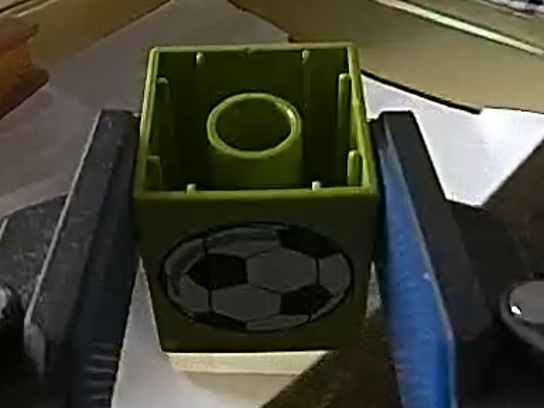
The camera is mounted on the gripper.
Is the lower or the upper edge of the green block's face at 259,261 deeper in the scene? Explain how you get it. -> Normal (right, down, forward): [0.04, 0.71, -0.70]
Result: Lower.
